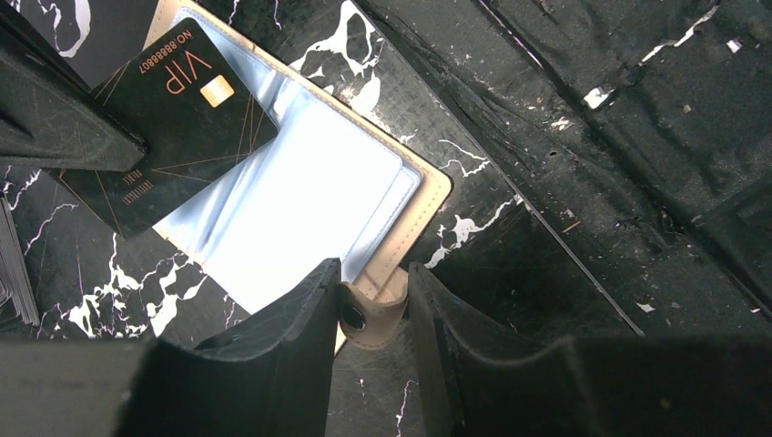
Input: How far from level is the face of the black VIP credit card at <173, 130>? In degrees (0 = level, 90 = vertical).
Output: 33°.
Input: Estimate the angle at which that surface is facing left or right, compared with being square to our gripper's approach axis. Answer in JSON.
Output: {"direction": "right", "degrees": 11}
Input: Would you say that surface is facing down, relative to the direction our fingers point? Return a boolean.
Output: False
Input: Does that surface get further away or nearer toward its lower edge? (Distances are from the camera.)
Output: Further away.
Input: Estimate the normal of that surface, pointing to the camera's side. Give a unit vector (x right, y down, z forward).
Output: [0.19, 0.33, -0.92]
